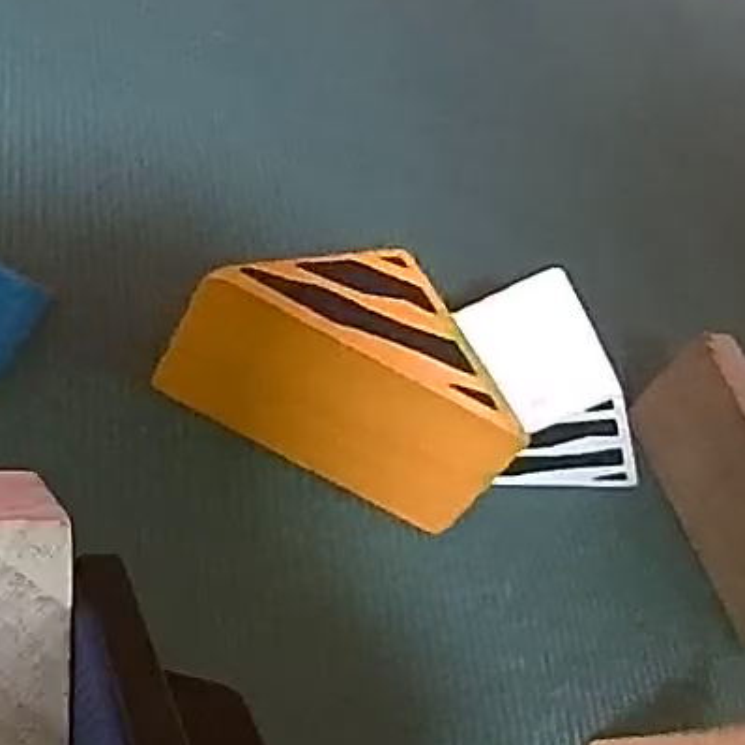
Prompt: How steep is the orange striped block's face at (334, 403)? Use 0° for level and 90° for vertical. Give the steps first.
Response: Normal (right, down, forward): (-0.17, 0.62, -0.77)
Up: (0.45, -0.62, -0.64)
Result: 88°

